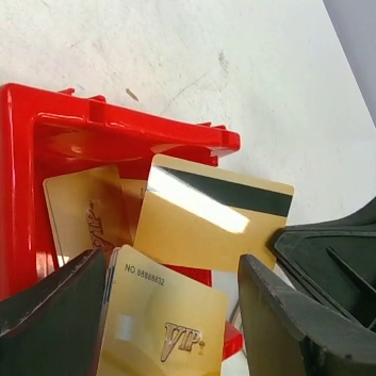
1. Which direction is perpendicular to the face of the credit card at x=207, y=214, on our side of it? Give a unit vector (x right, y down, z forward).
(0.41, 0.18, -0.90)
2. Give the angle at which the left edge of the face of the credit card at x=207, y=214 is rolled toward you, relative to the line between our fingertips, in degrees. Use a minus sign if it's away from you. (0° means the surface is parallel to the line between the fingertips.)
24
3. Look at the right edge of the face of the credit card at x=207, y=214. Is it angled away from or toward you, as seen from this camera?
away from me
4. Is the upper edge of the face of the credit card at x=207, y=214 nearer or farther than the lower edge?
nearer
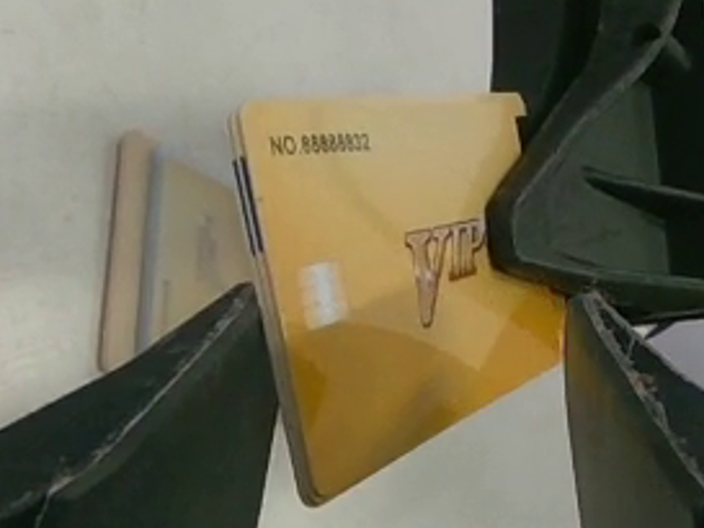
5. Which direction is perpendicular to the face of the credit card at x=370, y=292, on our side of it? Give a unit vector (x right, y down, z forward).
(0.77, -0.16, -0.61)
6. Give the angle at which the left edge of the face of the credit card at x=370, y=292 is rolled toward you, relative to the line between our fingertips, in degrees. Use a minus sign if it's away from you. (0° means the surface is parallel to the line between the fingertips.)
57
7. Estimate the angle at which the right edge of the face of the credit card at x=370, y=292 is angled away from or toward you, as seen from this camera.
away from me by 52 deg
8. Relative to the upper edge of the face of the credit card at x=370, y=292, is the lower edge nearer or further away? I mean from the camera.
nearer
